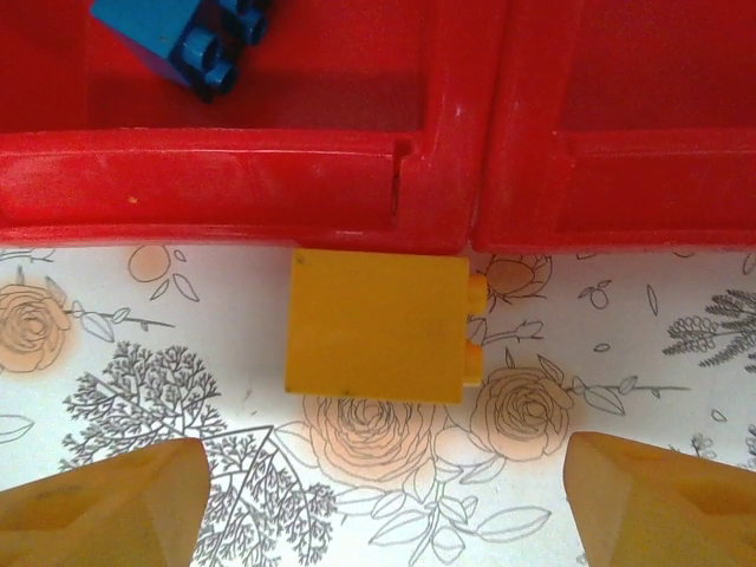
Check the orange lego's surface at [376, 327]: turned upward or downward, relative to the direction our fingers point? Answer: Up
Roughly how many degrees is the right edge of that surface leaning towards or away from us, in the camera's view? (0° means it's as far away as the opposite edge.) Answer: 4° towards
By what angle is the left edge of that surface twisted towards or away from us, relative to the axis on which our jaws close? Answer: 3° away
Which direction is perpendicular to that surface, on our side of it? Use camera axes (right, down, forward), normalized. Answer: (-0.06, -0.04, -1.00)
